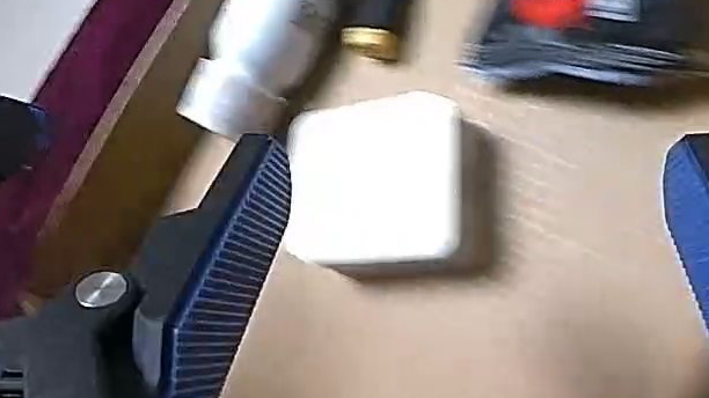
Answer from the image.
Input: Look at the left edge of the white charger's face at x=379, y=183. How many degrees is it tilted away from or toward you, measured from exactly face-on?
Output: Away from me by 31 deg
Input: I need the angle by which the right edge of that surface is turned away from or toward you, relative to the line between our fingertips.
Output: Toward me by 23 deg
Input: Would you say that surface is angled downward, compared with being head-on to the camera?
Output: No
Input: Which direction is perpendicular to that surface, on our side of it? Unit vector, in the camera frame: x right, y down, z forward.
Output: (-0.53, -0.25, -0.81)
